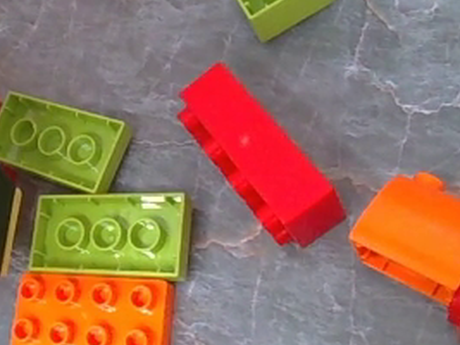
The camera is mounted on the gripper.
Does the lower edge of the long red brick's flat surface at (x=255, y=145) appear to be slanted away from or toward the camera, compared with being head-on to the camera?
Toward.
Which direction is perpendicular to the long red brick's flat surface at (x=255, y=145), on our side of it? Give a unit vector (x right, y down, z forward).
[-0.27, -0.33, -0.91]
